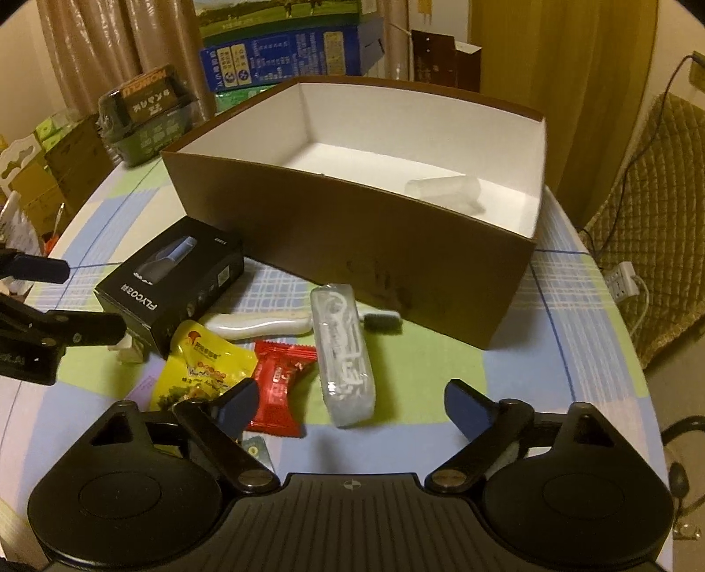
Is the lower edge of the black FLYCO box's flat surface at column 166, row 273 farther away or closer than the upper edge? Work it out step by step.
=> Normal (right, down, forward): [0.22, -0.69, -0.69]
Result: closer
